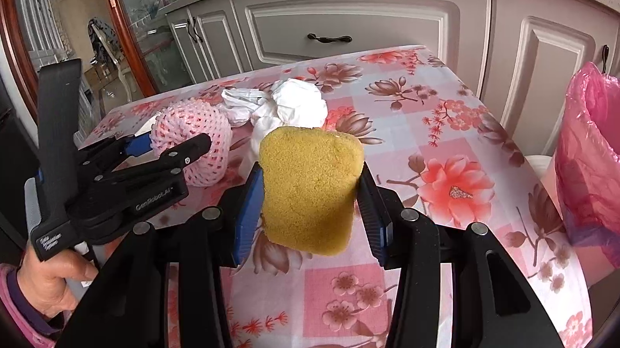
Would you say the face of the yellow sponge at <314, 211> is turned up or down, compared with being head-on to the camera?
Down

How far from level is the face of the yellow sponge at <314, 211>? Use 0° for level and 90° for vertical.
67 degrees

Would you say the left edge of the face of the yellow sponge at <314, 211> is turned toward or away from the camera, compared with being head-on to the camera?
Away

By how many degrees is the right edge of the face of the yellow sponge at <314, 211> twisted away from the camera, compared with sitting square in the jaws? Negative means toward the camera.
-10

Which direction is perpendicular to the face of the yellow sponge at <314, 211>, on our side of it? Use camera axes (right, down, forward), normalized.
x=-0.18, y=0.46, z=-0.87

